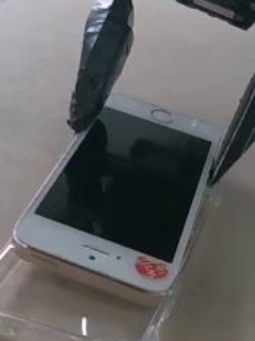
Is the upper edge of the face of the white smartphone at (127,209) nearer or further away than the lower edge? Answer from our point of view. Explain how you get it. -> Normal (right, down, forward): x=0.22, y=-0.81, z=-0.55
Result: Further away.
